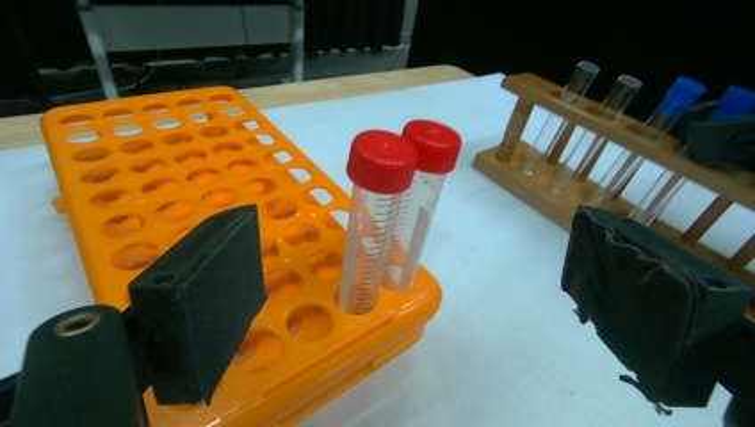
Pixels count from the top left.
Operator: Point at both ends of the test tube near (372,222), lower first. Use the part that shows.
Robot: (356,314) and (388,131)
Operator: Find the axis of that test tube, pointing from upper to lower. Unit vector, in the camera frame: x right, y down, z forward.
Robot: (-0.14, 0.75, 0.65)
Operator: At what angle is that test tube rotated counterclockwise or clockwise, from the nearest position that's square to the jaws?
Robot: clockwise by 9°
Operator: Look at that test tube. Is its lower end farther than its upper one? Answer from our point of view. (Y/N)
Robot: Y
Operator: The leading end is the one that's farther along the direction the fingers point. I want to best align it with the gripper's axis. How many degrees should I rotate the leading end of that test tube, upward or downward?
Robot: turn it upward by 67°
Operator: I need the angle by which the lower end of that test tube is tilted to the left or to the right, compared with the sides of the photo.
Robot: to the left by 10°
